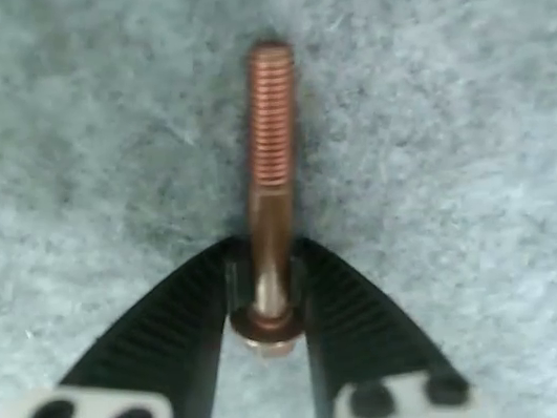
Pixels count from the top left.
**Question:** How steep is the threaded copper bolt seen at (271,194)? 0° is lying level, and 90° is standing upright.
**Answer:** 10 deg.

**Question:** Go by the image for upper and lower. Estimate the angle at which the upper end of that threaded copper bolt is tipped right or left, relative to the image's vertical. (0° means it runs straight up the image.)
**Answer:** Right by 1 deg.

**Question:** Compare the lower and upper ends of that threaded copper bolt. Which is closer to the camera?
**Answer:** The upper end.

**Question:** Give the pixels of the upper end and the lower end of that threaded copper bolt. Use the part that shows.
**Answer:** (273,42) and (268,354)

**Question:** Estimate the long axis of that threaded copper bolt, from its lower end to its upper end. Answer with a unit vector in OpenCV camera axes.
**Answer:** x=0.02, y=-0.89, z=-0.45

